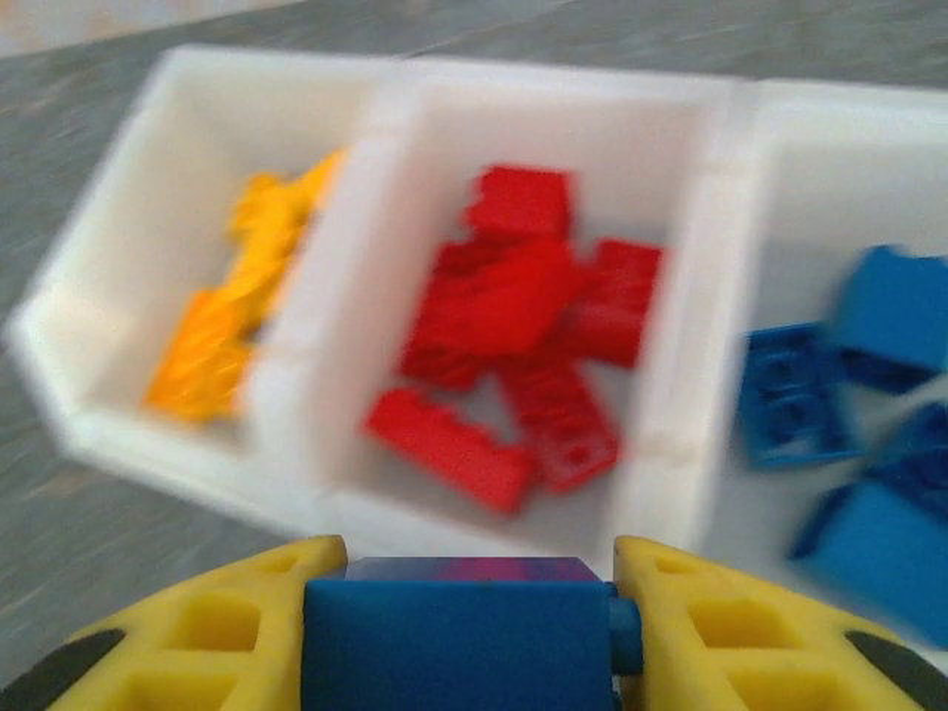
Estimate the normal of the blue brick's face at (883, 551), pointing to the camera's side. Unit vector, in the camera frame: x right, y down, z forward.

[-0.31, -0.33, -0.89]

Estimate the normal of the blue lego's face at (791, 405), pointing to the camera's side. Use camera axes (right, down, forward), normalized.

[-0.33, -0.21, -0.92]

